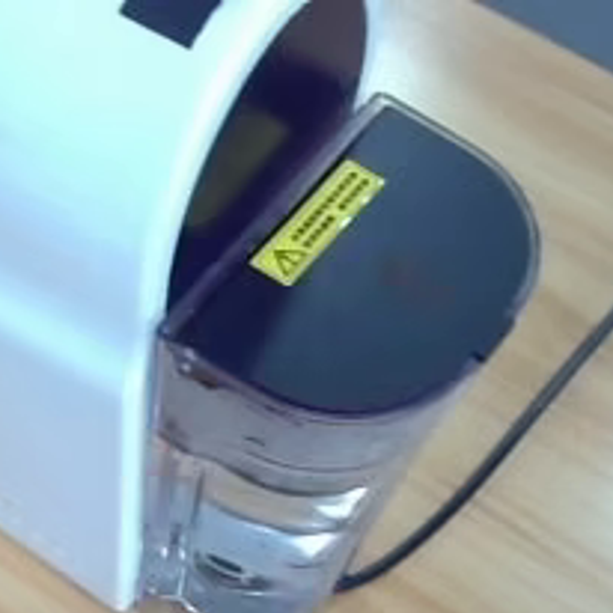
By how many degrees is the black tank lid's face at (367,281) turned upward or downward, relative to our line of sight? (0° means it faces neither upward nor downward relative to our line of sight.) 44 degrees up.
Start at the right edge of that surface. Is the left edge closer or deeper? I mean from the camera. Closer.
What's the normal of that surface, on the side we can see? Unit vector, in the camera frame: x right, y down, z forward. (0.18, -0.66, -0.73)
